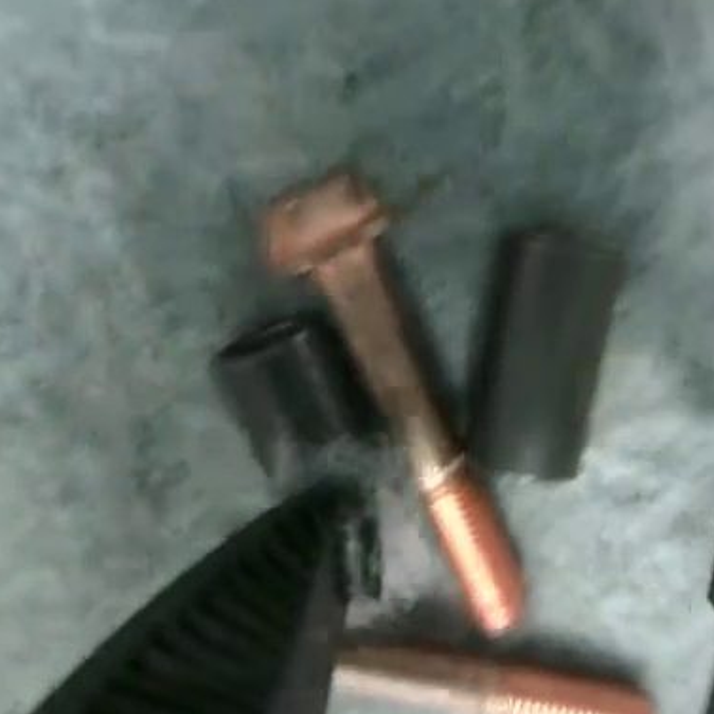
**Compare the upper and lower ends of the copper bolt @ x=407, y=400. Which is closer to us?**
The upper end.

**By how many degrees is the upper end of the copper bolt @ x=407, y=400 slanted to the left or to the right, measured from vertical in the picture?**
To the left by 25°.

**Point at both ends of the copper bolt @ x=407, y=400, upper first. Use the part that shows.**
x=304, y=183 and x=513, y=626

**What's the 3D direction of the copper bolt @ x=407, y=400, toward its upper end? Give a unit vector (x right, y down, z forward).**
[-0.42, -0.88, -0.20]

